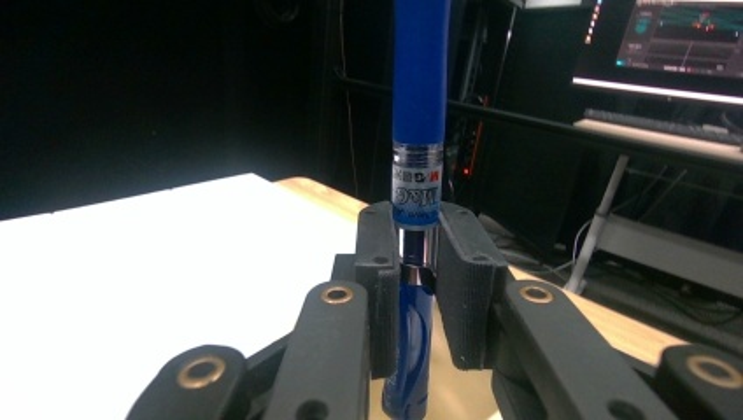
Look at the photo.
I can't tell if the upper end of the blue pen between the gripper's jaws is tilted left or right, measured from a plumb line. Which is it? Left
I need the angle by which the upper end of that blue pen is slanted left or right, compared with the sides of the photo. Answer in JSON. {"direction": "right", "degrees": 2}
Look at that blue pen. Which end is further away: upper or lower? The lower end
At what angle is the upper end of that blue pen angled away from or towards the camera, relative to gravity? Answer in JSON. {"direction": "away", "degrees": 1}
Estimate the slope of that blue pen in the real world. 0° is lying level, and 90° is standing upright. 82 deg
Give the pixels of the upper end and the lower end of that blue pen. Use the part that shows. (424, 0) and (410, 419)
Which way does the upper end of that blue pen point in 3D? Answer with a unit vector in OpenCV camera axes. (-0.01, -0.93, -0.37)
